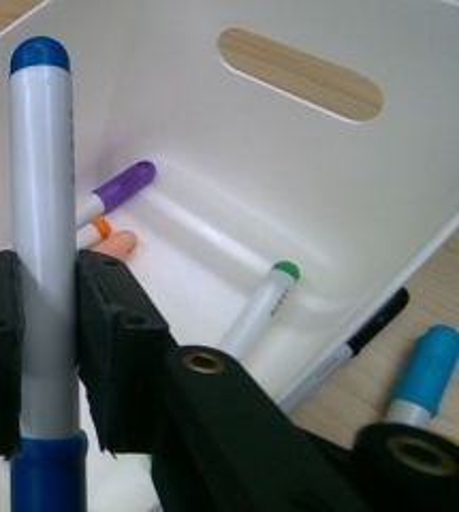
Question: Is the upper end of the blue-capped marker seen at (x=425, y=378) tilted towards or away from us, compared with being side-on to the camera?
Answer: away from us

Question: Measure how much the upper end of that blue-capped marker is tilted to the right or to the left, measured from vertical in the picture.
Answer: to the right by 23°

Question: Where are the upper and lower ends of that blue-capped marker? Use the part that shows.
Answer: (x=447, y=326) and (x=404, y=429)

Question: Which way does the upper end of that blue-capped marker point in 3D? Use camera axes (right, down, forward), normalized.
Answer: (0.41, -0.78, 0.48)

